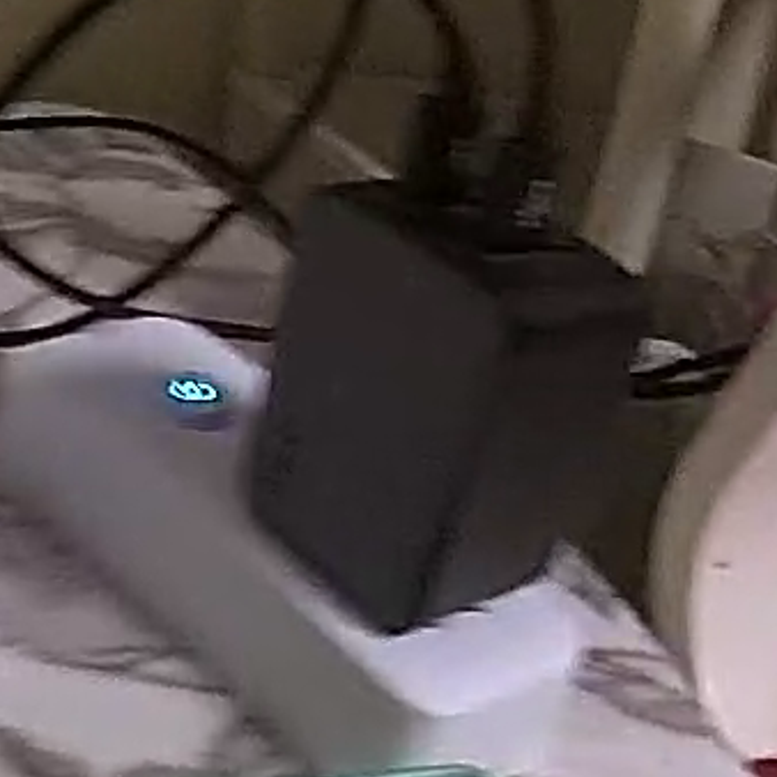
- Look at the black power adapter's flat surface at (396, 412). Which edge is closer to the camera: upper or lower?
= The upper edge
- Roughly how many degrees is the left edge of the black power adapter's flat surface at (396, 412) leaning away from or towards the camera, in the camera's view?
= Away from the camera by 40 degrees
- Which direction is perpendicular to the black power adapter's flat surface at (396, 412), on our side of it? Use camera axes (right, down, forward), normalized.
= [-0.63, 0.20, -0.75]
